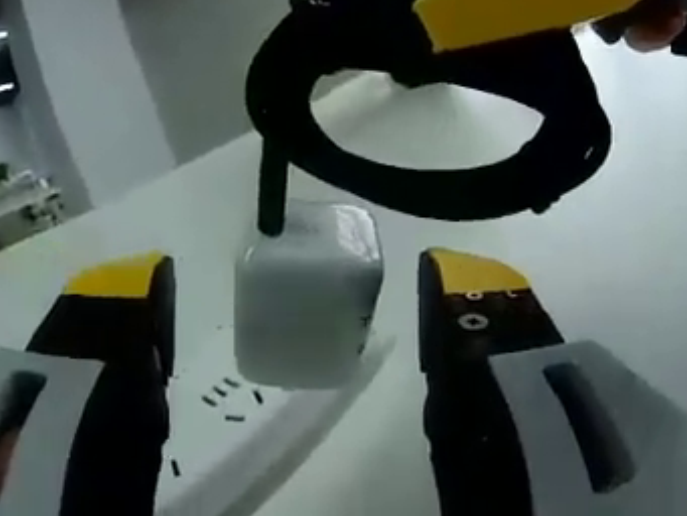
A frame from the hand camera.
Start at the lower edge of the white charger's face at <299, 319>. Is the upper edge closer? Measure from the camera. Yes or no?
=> Yes.
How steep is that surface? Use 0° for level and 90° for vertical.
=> 87°.
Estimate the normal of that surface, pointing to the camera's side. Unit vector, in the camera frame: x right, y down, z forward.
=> x=0.05, y=0.51, z=-0.86
